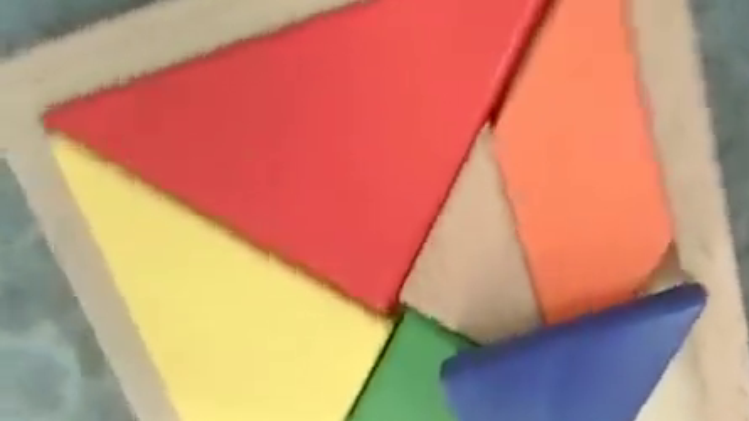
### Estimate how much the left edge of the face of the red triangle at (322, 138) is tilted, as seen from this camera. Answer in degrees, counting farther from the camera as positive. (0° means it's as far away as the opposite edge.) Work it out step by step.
Normal (right, down, forward): x=-0.24, y=0.17, z=-0.96
Result: 17

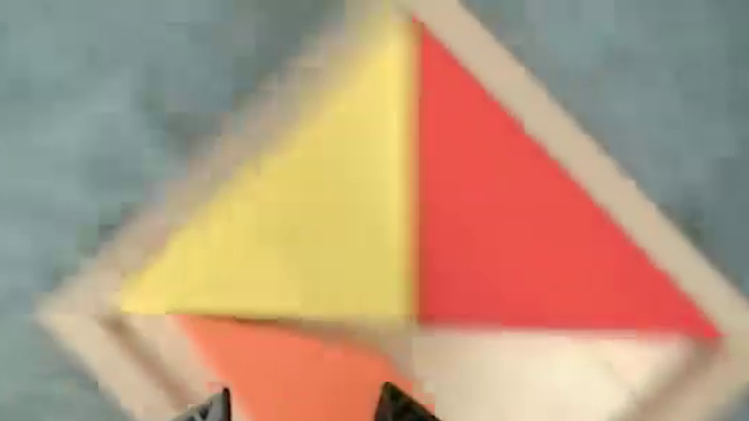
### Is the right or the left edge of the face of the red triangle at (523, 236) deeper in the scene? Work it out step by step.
Normal (right, down, forward): x=0.09, y=-0.14, z=-0.99
Result: right

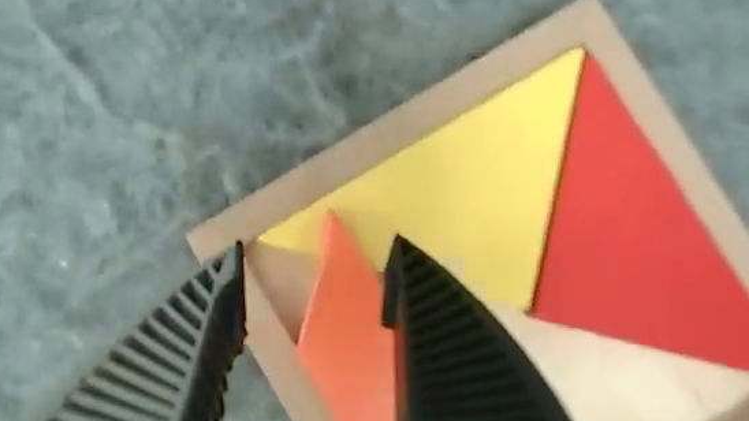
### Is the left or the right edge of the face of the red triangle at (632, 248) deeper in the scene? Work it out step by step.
Normal (right, down, forward): x=0.15, y=-0.01, z=-0.99
Result: right

